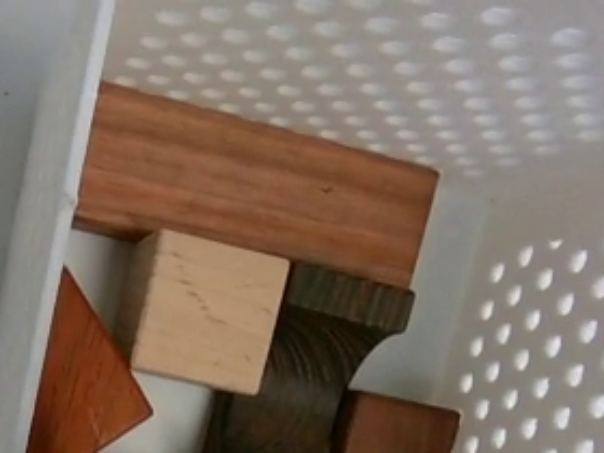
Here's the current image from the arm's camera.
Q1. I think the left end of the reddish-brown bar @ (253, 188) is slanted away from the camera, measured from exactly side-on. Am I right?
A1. No.

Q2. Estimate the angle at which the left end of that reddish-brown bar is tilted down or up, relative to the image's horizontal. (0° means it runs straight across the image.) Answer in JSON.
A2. {"direction": "up", "degrees": 12}

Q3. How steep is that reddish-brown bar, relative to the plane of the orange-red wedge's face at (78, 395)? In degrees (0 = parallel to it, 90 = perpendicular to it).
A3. 1°.

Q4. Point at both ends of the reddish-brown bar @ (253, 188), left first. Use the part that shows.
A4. (85, 154) and (430, 226)

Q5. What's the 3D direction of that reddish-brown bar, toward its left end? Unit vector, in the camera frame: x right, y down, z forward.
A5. x=-0.90, y=-0.22, z=-0.37

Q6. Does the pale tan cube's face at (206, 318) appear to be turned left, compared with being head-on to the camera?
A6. No.

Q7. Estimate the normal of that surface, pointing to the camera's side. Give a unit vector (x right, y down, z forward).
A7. x=0.40, y=-0.10, z=-0.91

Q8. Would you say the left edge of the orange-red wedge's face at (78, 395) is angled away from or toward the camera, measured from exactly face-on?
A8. Toward.

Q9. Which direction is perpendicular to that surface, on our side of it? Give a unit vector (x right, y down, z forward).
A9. x=0.41, y=-0.09, z=-0.91

